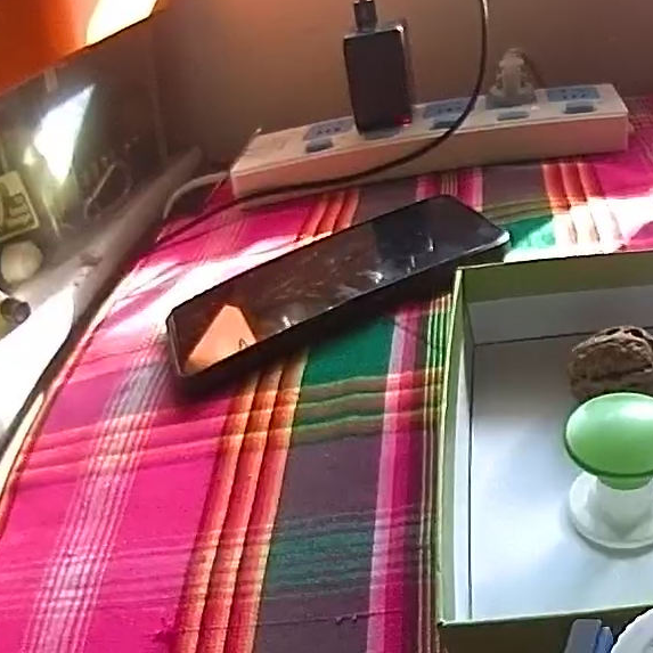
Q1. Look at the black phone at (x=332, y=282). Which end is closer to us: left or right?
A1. The left end

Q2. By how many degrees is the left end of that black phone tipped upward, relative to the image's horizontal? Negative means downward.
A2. -23

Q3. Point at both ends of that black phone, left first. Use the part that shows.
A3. (x=169, y=360) and (x=501, y=216)

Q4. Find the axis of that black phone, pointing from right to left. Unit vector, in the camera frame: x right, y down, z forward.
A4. (-0.91, 0.39, -0.13)

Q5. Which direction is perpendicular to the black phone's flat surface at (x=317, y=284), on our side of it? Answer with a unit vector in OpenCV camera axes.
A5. (-0.27, -0.81, -0.52)

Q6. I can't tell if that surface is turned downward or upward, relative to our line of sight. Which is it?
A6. Upward

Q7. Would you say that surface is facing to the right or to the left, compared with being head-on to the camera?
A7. To the left

